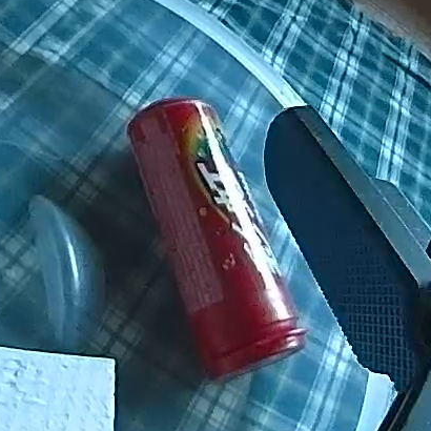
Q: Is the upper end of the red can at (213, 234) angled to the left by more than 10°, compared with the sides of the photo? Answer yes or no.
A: yes
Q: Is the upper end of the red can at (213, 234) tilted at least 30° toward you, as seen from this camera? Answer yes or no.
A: no
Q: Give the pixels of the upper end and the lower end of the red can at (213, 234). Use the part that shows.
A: (164, 98) and (259, 368)
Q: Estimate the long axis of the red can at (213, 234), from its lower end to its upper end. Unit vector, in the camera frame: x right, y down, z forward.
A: x=-0.34, y=-0.89, z=0.30
